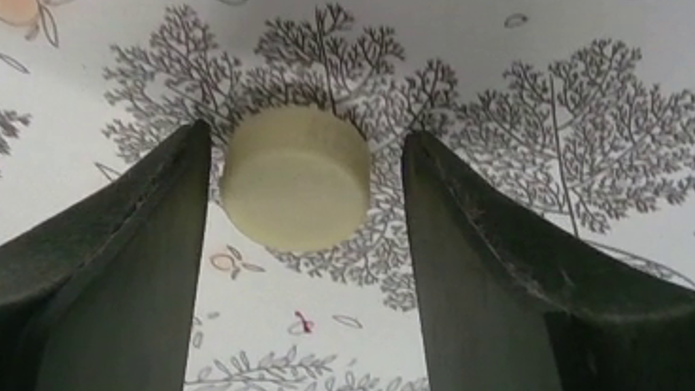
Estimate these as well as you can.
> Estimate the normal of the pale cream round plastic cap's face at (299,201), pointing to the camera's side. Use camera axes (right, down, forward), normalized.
x=-0.03, y=0.71, z=-0.70
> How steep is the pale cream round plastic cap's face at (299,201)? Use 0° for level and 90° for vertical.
0 degrees
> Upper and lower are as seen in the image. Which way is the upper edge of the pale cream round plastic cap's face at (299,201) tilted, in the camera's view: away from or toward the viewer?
toward
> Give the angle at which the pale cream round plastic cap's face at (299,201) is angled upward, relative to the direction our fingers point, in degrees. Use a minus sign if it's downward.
16
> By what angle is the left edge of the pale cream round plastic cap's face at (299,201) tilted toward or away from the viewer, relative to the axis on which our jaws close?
away by 4 degrees
